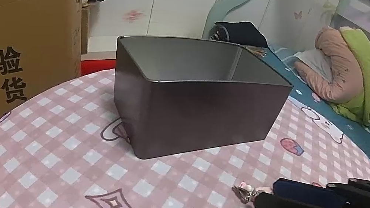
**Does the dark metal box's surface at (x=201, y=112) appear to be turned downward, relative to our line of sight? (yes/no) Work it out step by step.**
Normal (right, down, forward): [0.41, 0.57, -0.72]
Result: Yes.

